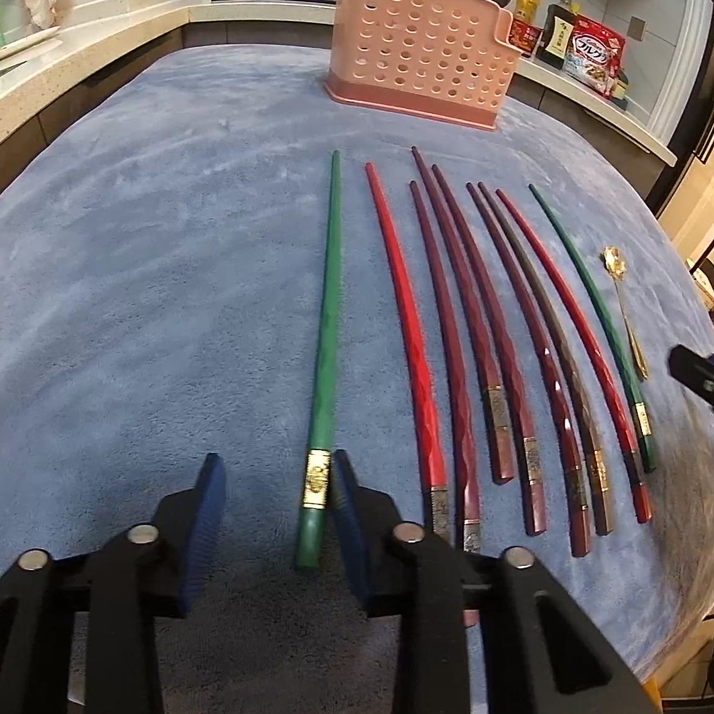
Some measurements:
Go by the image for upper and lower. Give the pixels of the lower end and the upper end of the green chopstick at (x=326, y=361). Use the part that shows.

(x=306, y=570) and (x=335, y=150)

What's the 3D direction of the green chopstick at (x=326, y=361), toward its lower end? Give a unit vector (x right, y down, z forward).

x=-0.02, y=0.85, z=-0.53

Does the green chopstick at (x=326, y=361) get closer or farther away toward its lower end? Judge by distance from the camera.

closer

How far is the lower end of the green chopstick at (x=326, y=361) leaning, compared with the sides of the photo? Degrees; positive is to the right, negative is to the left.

-4

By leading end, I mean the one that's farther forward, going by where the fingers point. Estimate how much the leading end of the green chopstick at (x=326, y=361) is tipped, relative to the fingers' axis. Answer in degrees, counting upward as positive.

45

